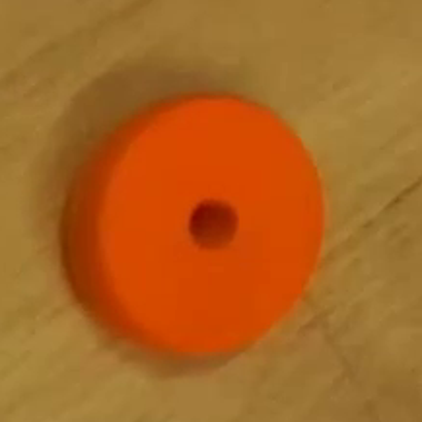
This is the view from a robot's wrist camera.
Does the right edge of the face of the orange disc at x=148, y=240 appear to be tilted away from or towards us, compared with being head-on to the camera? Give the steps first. Normal (right, down, forward): [0.52, -0.01, -0.85]
Result: away
